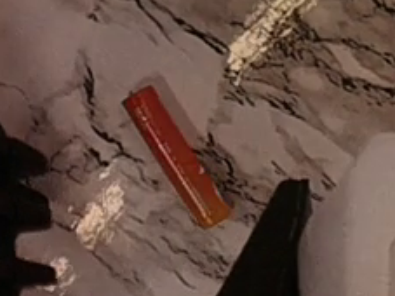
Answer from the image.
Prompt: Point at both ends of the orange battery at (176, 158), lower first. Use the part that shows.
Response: (220, 222) and (135, 92)

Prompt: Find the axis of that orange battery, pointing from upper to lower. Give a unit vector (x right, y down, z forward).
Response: [0.53, 0.84, 0.10]

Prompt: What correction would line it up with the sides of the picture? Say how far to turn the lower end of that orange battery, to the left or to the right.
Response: Turn it left by 33°

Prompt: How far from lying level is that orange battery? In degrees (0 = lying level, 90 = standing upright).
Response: 1°

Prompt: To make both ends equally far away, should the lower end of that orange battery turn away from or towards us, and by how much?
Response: Turn it towards us by 5°

